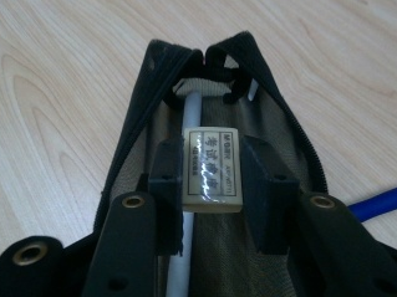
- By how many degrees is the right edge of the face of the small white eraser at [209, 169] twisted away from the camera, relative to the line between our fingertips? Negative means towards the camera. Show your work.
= Normal (right, down, forward): (0.02, -0.46, -0.89)
Line between the fingertips: (1.00, 0.01, 0.06)
Result: -2
